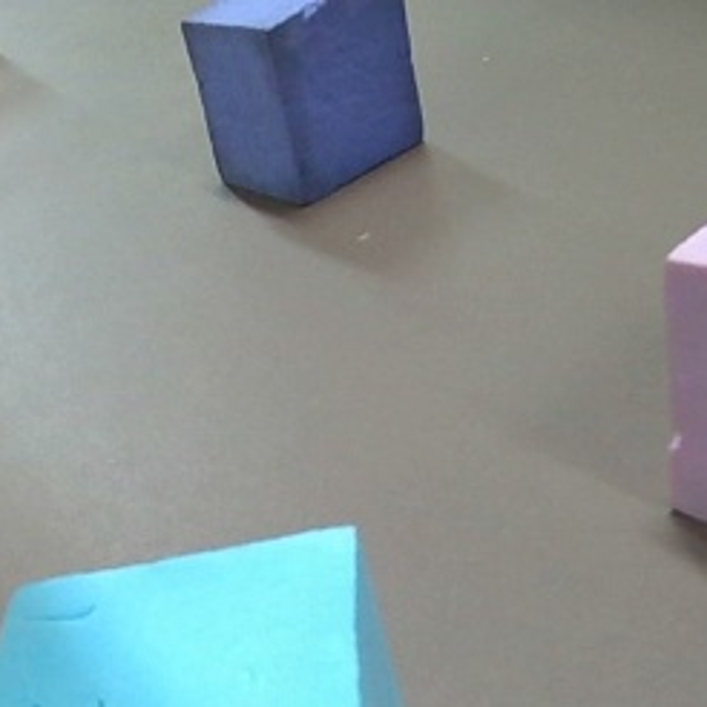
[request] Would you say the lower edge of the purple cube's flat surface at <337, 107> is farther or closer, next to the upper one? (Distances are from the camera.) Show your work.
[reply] Normal (right, down, forward): [0.60, 0.29, -0.75]
Result: Farther
